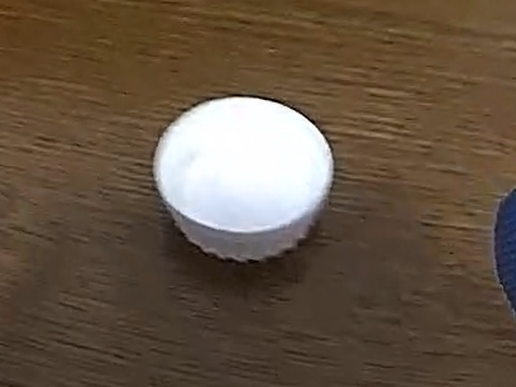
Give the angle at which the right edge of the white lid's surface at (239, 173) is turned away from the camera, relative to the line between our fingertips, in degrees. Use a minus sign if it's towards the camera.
-2
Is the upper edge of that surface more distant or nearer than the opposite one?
more distant
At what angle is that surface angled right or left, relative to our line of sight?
2 degrees left
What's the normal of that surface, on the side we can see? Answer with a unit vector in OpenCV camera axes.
[0.00, -0.57, -0.83]
